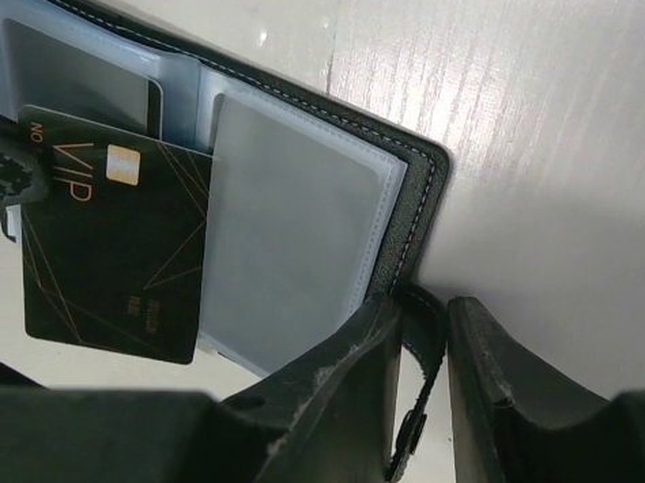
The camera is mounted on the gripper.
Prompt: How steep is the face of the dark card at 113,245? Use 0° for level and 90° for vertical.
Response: 26°

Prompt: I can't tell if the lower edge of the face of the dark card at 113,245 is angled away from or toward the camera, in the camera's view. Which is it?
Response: away from the camera

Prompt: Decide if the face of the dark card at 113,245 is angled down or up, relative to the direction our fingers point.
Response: up

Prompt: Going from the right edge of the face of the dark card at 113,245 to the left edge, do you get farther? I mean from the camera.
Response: yes

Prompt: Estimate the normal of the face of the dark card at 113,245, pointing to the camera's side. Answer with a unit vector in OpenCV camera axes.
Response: (-0.08, 0.50, -0.86)

